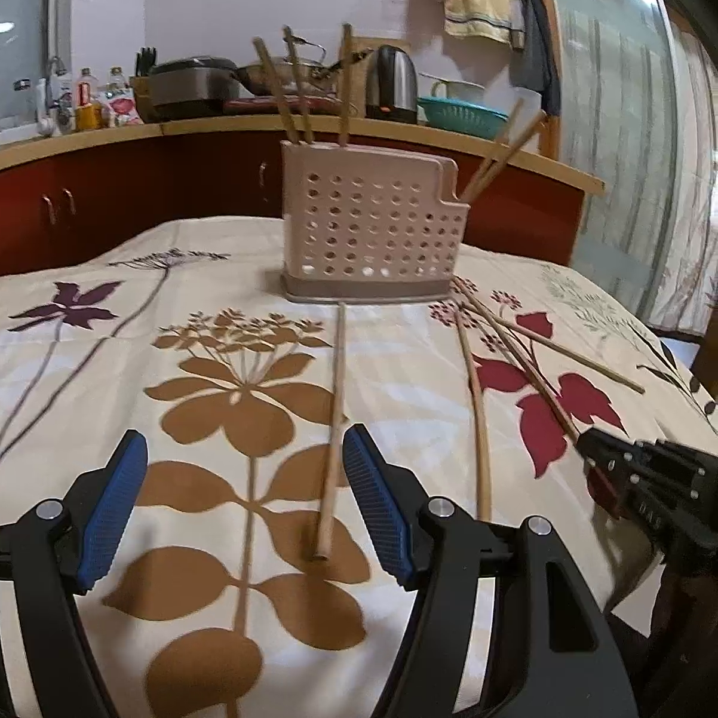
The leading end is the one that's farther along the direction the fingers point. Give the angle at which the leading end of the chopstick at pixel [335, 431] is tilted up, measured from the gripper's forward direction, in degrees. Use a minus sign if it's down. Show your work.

Ends: upper [341, 302]; lower [321, 559]
Axis, lower to upper (right, down, forward): [-0.02, -0.57, 0.82]
Fingers: [-0.31, -0.31, 0.90]
Result: 18

